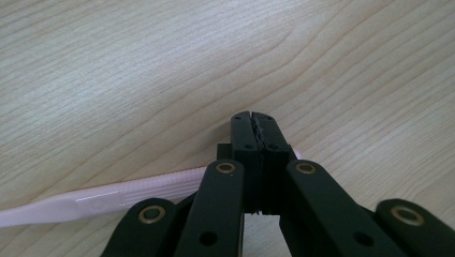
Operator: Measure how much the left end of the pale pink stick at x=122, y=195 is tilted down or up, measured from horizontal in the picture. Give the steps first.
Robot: Ends: left x=0, y=221; right x=207, y=177
Result: 12° down
